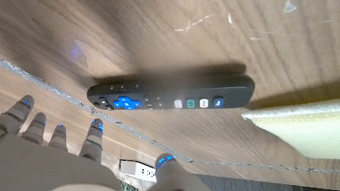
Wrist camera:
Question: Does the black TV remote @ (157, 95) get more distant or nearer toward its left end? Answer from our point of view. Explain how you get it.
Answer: Ends: left (87, 98); right (254, 91)
Axis, right to left (right, down, forward): [-1.00, 0.03, 0.09]
Result: more distant

